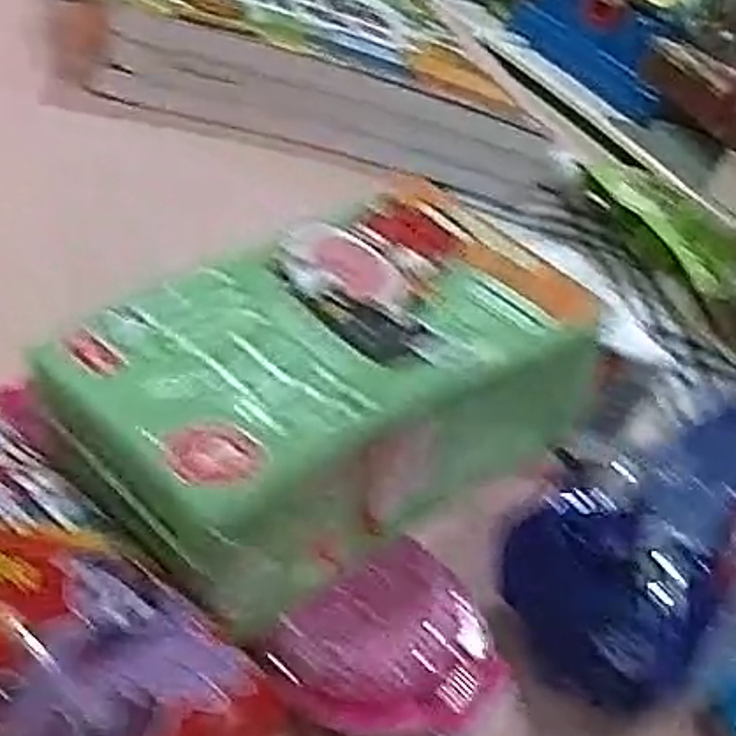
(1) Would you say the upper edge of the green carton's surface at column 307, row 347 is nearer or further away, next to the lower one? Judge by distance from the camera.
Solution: further away
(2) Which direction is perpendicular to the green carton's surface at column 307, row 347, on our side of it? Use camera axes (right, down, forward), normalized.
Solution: x=0.12, y=-0.73, z=-0.67
